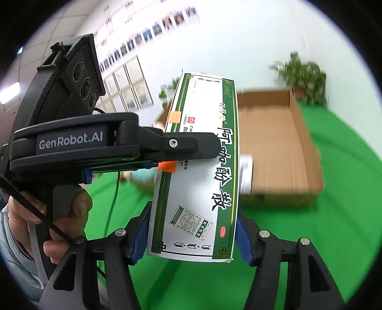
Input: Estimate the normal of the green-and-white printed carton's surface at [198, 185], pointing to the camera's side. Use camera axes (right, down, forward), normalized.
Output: x=0.03, y=-0.36, z=-0.93
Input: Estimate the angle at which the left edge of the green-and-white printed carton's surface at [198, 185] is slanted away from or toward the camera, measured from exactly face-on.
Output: Toward the camera by 5 deg
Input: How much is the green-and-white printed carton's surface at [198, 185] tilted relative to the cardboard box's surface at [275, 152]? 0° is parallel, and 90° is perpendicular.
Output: 33 deg
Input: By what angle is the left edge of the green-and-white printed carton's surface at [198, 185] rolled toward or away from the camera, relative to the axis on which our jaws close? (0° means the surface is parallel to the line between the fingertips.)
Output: Toward the camera by 2 deg
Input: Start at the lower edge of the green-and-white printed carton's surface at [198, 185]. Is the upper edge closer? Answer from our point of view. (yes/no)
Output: No
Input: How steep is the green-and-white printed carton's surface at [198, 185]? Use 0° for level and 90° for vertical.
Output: 42 deg
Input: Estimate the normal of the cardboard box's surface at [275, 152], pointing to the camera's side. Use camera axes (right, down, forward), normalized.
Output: x=-0.39, y=-0.64, z=-0.66
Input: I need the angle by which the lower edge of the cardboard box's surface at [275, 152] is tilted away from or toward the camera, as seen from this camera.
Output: Toward the camera by 41 deg
